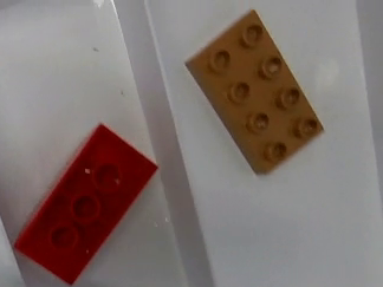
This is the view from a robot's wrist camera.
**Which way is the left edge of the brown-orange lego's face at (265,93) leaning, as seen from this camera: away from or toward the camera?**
toward

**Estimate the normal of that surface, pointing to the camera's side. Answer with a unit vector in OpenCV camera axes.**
(0.33, 0.07, -0.94)

